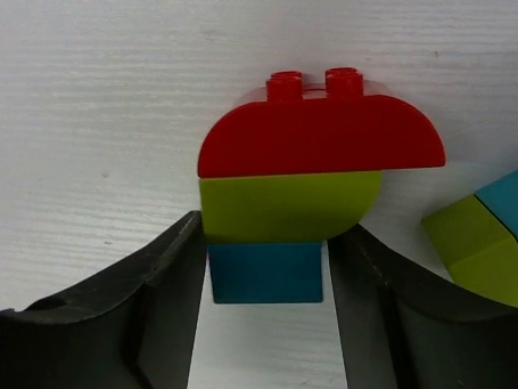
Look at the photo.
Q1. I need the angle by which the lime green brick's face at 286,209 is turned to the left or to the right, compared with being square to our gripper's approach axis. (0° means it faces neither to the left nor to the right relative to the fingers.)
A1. To the left by 4°

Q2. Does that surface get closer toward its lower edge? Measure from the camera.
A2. No

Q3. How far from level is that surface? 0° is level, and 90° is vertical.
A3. 10°

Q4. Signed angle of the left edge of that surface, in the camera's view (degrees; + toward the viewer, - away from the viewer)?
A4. -3

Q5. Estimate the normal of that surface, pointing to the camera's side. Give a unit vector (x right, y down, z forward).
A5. x=-0.10, y=0.50, z=-0.86

